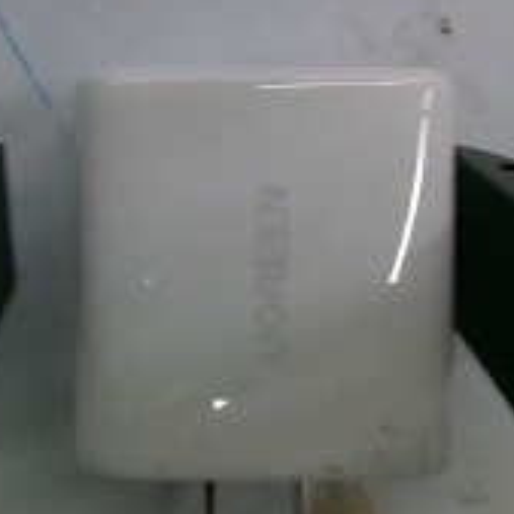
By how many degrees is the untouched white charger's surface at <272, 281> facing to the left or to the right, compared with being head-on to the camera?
8° right
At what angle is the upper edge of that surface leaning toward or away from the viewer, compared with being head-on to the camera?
6° toward
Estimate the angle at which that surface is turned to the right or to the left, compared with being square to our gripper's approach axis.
2° left
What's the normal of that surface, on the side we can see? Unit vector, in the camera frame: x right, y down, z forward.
[0.11, 0.07, -0.99]
